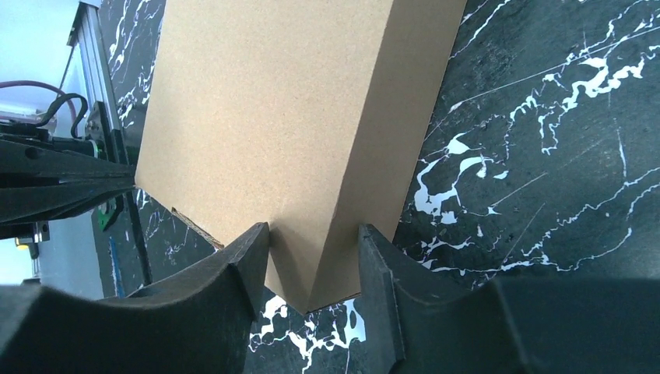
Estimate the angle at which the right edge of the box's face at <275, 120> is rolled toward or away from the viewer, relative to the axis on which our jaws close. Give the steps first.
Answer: Normal (right, down, forward): x=-0.59, y=-0.05, z=-0.81
Line between the fingertips: x=1.00, y=-0.01, z=0.01
Result: toward by 37 degrees
